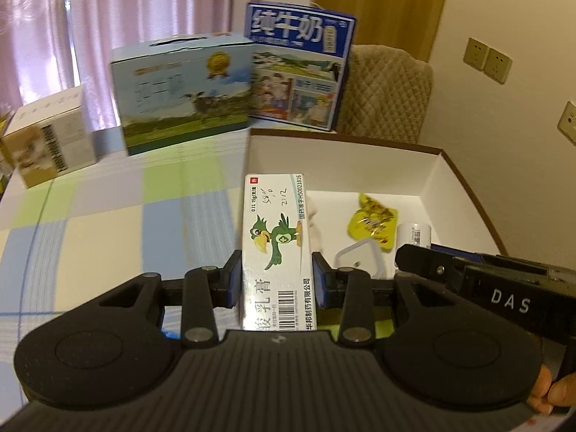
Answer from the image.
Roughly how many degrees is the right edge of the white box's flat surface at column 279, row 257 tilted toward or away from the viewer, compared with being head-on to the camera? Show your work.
Normal (right, down, forward): x=0.06, y=-0.50, z=-0.87
Result: 2° away from the viewer
